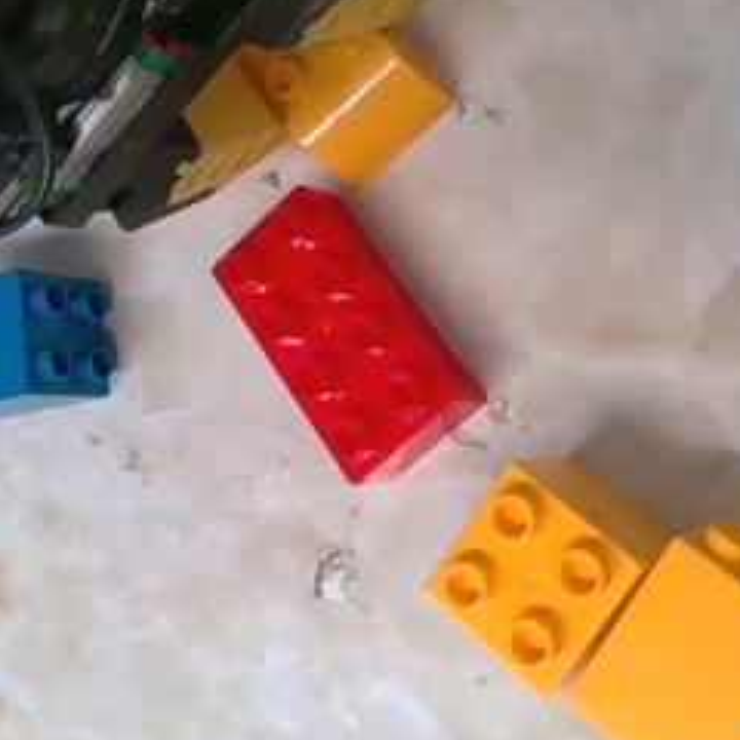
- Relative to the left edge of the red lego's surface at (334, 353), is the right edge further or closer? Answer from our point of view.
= Closer
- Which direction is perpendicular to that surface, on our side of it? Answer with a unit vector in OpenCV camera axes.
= [-0.42, -0.06, -0.90]
